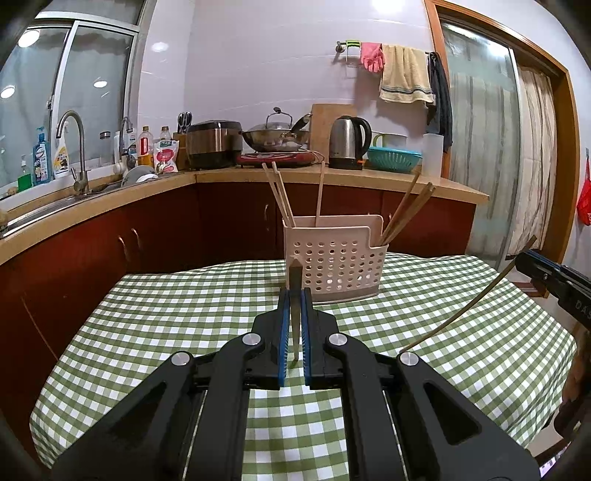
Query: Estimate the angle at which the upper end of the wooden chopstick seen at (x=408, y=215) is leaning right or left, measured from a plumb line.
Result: right by 30°
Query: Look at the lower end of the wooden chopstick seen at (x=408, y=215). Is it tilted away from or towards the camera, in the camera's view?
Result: away from the camera
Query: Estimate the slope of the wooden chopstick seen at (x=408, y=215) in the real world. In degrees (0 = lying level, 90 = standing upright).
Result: 60°
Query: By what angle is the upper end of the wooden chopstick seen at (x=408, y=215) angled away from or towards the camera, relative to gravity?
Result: towards the camera by 8°
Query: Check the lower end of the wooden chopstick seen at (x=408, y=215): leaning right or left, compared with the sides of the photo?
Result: left
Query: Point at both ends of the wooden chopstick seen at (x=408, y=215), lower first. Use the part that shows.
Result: (x=383, y=246) and (x=433, y=184)
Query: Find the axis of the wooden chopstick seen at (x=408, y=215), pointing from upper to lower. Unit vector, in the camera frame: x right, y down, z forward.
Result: (-0.38, 0.67, 0.64)
